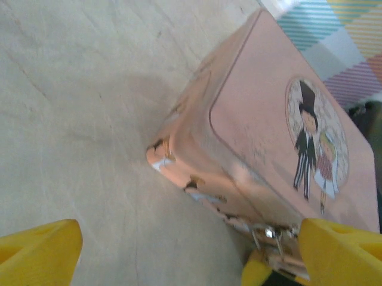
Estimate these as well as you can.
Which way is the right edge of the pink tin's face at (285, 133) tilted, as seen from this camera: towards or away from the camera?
Away
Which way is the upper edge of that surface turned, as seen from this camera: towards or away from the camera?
Away
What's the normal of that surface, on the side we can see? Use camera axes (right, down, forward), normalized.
x=0.59, y=-0.27, z=-0.76
